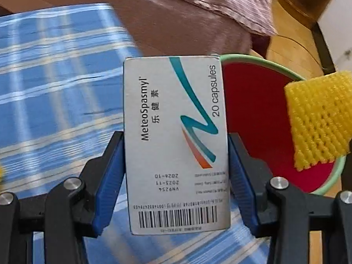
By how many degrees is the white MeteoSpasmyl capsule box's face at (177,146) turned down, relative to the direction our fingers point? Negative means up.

-31

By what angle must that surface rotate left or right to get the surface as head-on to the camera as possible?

turn it 4° left

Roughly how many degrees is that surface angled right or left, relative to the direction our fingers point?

4° right

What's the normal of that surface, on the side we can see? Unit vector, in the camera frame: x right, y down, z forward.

[0.06, -0.04, -1.00]

